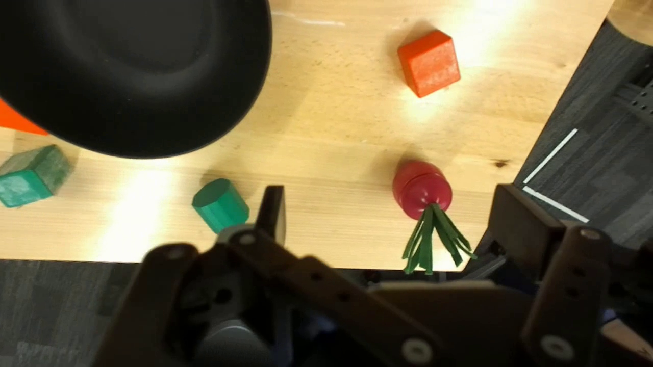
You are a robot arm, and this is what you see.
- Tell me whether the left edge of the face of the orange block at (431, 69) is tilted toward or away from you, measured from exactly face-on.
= toward
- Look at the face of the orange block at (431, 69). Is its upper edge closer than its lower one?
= yes
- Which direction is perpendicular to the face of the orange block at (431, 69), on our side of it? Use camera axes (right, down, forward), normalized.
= [0.13, 0.55, -0.83]
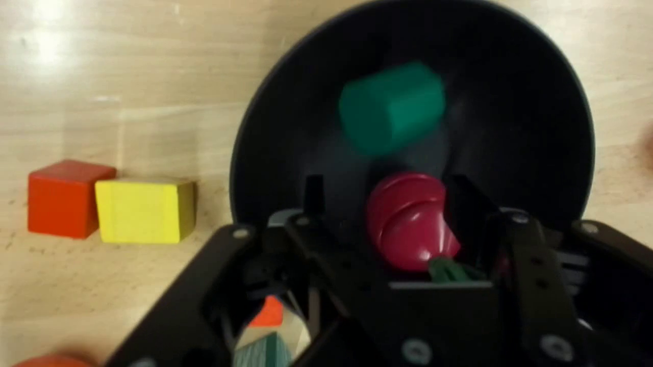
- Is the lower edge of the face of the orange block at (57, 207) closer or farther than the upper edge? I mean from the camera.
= farther
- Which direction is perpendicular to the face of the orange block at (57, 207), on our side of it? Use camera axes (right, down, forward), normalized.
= [0.12, 0.31, -0.94]
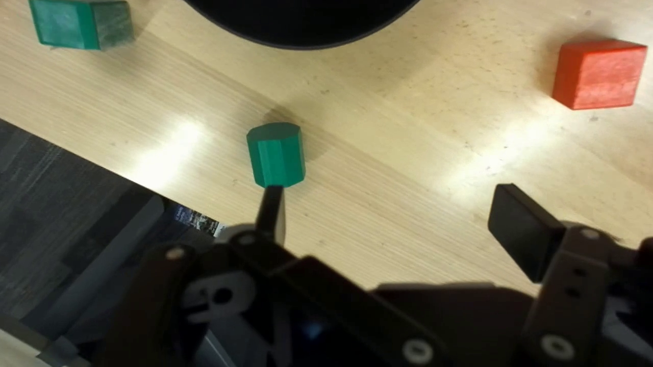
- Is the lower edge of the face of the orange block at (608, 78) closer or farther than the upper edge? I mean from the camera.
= farther
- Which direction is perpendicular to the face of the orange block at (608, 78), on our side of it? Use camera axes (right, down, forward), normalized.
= [-0.08, 0.44, -0.90]
